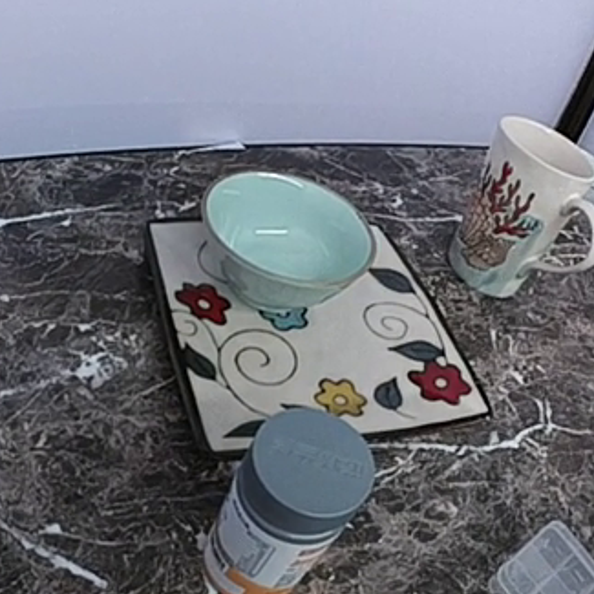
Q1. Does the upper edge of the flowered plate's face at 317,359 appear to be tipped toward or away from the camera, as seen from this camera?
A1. Away.

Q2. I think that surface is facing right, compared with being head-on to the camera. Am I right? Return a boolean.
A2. True

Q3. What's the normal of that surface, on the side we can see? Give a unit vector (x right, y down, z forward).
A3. x=0.28, y=-0.72, z=-0.64

